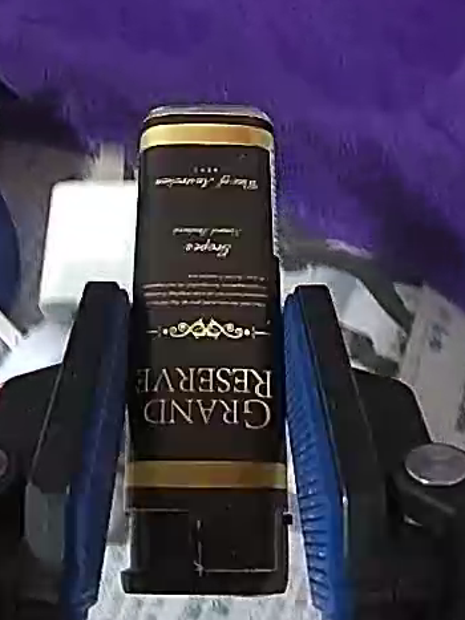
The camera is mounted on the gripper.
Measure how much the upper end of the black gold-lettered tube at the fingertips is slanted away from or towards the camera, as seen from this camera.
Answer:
Away from the camera by 17°
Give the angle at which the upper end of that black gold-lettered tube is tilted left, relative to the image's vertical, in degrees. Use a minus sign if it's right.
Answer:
0
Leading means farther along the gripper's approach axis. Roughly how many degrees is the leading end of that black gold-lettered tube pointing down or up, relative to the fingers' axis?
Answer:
Up by 42°
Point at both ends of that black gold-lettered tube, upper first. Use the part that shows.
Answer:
<201, 108> and <203, 595>
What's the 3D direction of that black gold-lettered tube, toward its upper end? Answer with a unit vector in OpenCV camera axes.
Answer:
x=-0.02, y=-0.95, z=0.32
